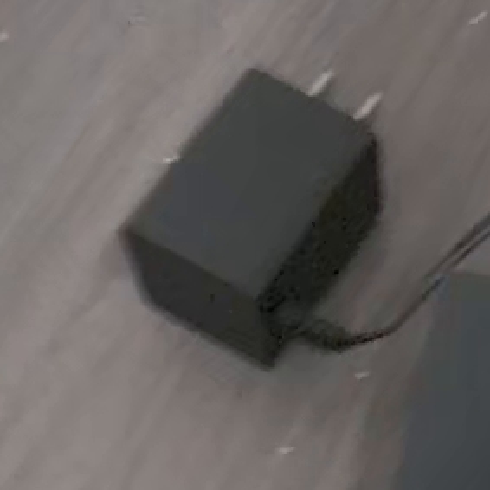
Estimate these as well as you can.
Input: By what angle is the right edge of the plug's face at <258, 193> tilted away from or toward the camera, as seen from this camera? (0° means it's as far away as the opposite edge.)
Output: 9° toward the camera.
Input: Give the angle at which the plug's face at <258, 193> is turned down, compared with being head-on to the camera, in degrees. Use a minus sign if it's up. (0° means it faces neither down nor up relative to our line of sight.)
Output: -43
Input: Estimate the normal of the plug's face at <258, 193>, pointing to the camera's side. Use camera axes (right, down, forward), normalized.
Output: x=-0.12, y=-0.64, z=-0.76
